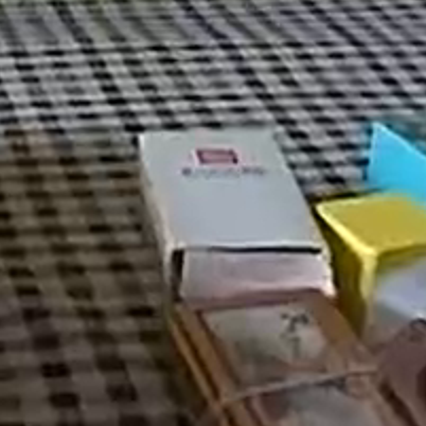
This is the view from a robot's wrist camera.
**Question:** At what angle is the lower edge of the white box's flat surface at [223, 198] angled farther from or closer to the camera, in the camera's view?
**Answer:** closer to the camera by 65°

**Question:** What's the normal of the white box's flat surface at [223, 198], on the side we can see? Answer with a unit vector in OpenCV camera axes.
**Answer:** [0.06, -0.90, -0.44]

